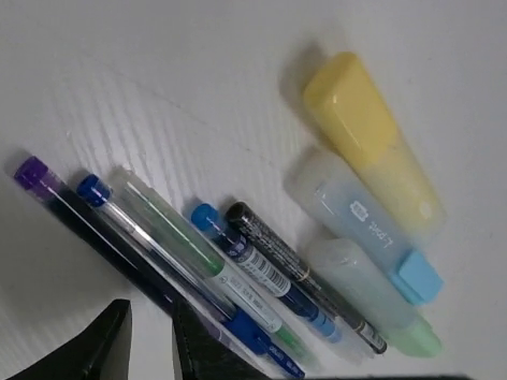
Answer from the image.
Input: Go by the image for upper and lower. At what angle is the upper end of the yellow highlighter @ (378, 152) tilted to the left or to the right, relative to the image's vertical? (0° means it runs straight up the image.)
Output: To the left by 33°
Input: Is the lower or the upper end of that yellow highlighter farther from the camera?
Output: The lower end
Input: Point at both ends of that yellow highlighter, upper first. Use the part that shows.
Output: (322, 66) and (435, 240)
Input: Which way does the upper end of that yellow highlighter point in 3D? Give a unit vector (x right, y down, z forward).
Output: x=-0.56, y=-0.55, z=-0.62
